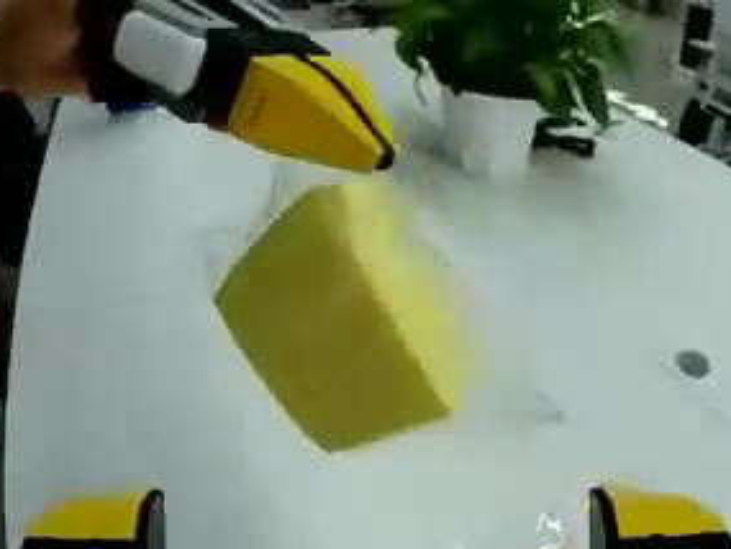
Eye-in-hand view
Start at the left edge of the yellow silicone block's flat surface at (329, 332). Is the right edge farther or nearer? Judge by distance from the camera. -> nearer
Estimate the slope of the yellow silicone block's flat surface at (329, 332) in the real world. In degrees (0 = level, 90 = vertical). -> 72°
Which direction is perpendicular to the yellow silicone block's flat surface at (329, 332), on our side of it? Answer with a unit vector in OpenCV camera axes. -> x=-0.46, y=0.21, z=-0.86
